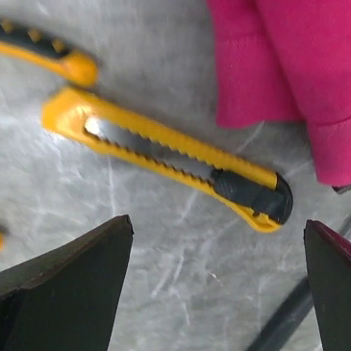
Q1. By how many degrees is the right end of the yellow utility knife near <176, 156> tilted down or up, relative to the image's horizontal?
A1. 23 deg down.

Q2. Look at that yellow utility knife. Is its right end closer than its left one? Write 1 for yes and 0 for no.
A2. 0

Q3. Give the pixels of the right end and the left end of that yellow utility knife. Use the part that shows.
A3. <293, 206> and <46, 101>

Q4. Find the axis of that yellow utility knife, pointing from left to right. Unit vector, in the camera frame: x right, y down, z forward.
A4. (0.91, 0.38, 0.15)

